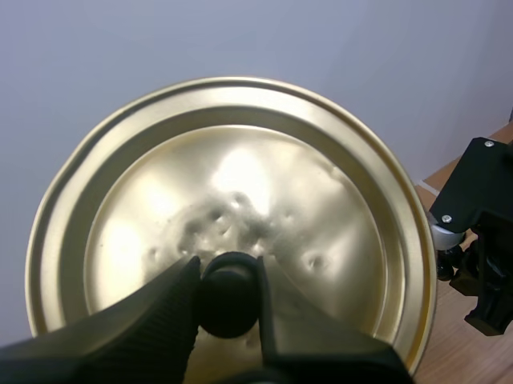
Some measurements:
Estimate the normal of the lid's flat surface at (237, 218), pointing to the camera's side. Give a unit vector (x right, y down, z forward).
(-0.03, -0.09, -1.00)

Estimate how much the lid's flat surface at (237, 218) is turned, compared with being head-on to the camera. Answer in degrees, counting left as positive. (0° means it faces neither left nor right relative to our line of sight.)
5

